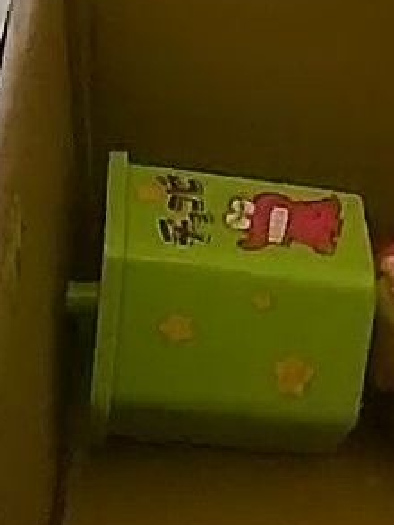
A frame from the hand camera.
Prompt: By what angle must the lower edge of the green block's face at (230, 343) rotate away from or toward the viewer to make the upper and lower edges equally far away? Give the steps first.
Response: Normal (right, down, forward): (0.12, 0.26, -0.96)
Result: Turn it toward the viewer by 19°.

